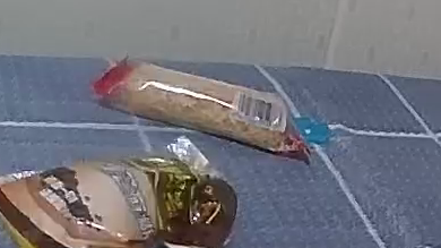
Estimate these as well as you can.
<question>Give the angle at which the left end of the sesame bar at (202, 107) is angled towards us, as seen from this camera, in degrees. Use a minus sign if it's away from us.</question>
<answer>-1</answer>
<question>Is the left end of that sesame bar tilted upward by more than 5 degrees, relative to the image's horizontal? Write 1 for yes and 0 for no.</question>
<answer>1</answer>
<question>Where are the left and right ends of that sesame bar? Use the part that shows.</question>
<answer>(93, 79) and (310, 137)</answer>
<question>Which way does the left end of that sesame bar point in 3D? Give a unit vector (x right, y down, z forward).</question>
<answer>x=-0.97, y=-0.25, z=-0.01</answer>
